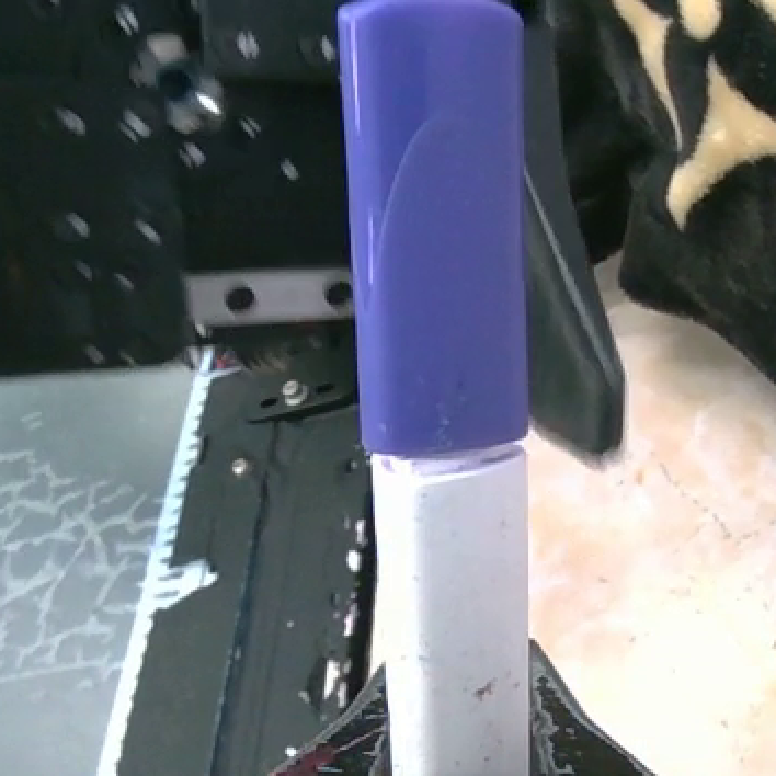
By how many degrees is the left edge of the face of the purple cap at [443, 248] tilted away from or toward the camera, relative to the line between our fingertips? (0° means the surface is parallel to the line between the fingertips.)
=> Toward the camera by 18 deg
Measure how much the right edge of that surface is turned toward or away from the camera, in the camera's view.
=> Away from the camera by 15 deg
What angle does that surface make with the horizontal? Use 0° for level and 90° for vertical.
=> 67 deg
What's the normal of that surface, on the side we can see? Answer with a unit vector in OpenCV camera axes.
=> (0.21, 0.22, -0.95)
